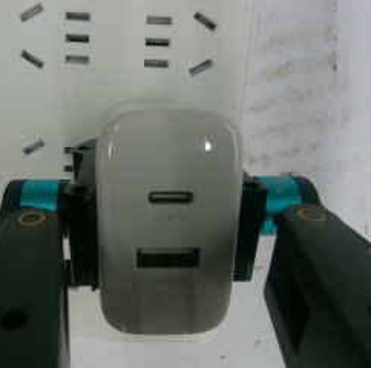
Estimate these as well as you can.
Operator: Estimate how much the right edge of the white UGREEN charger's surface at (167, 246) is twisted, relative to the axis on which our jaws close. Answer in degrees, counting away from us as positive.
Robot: -1
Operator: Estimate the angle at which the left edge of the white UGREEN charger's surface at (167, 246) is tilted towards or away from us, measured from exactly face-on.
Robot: 6° towards us
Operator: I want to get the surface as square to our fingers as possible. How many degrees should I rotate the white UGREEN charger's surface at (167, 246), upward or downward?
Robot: Turn it 2° upward
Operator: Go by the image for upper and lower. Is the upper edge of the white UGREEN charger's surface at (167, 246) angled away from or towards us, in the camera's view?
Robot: Towards us
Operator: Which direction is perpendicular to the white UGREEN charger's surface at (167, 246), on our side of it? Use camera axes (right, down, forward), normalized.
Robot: x=0.15, y=0.35, z=-0.93
